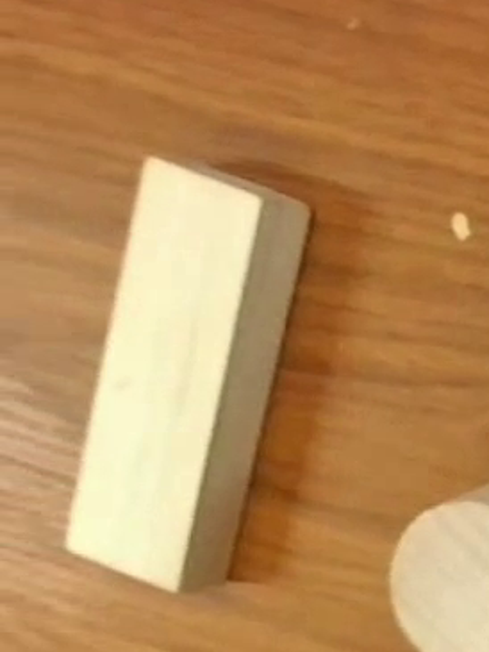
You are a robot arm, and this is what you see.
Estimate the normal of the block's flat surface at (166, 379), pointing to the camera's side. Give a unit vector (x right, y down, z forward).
x=-0.66, y=0.00, z=-0.76

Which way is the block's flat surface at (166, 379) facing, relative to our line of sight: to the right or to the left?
left

